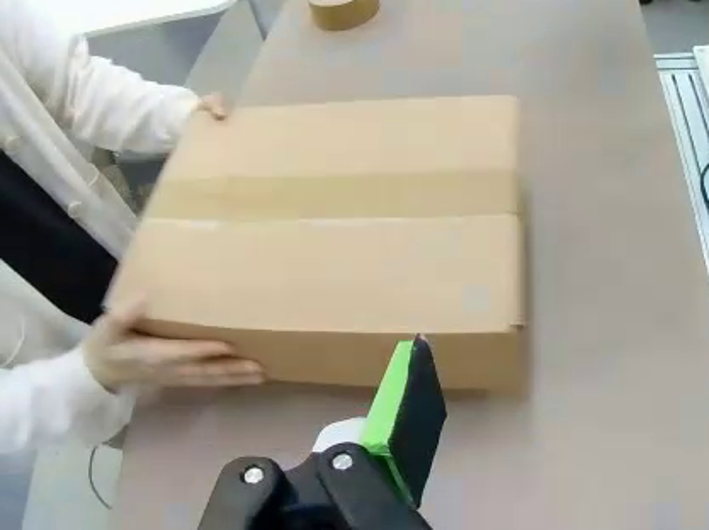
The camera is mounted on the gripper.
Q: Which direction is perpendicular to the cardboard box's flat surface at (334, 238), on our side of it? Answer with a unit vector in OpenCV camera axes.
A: [-0.27, -0.55, -0.79]
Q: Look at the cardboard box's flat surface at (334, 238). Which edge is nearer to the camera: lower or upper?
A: Lower
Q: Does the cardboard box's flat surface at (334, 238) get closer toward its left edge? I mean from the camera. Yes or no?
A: No
